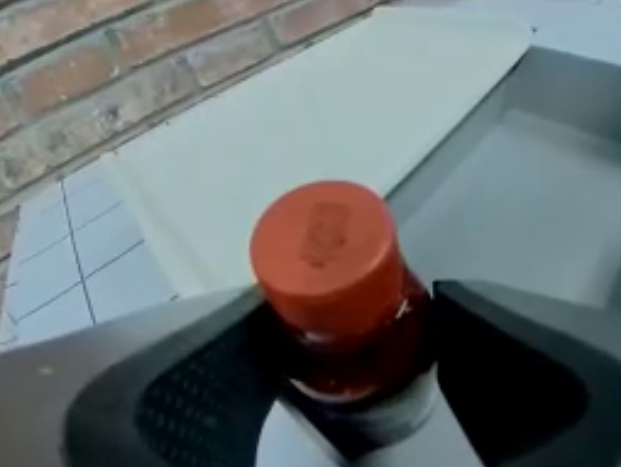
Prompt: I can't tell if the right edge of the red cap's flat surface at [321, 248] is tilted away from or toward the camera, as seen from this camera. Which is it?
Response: Toward.

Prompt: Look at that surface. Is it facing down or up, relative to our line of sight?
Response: Up.

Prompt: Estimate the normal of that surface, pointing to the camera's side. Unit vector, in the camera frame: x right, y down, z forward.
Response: (-0.25, -0.54, -0.80)

